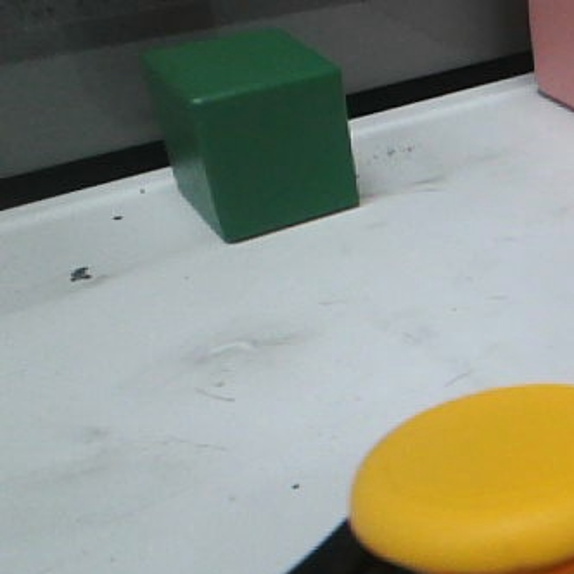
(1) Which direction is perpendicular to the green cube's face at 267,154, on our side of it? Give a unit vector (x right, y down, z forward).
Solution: (0.37, 0.45, -0.82)
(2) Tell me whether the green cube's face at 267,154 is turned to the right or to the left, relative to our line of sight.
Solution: right
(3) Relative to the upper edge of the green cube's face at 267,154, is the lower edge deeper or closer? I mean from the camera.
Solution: deeper
